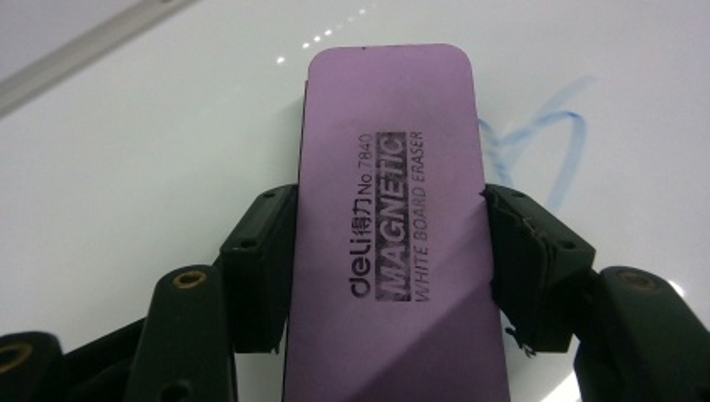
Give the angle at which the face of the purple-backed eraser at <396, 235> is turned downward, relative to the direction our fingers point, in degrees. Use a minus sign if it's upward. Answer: -36
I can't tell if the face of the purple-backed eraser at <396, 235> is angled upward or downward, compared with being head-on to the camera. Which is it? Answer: Upward
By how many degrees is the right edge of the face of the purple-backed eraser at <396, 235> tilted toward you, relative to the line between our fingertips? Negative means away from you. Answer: 3
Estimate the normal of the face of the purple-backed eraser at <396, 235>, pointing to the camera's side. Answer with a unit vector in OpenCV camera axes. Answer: [-0.06, -0.32, -0.94]
